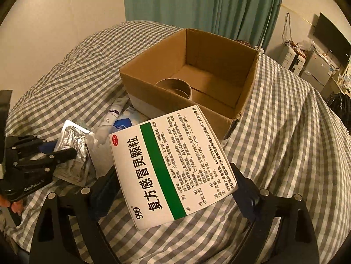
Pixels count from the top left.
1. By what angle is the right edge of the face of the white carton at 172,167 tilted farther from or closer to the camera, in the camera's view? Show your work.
Normal (right, down, forward): x=0.01, y=-0.41, z=-0.91
Result: 0 degrees
